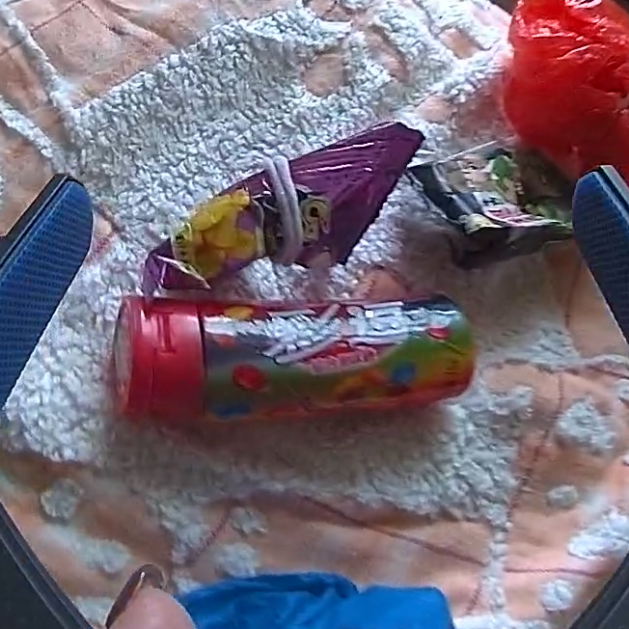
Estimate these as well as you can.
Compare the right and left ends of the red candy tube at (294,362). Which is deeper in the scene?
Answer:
The right end
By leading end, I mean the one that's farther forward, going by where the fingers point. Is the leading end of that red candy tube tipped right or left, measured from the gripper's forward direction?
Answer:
Right
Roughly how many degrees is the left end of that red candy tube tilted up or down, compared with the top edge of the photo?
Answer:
2° down
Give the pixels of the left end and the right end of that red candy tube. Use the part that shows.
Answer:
(114,359) and (474,344)
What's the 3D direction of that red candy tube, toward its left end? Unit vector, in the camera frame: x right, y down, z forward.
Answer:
[-0.94, 0.03, -0.34]
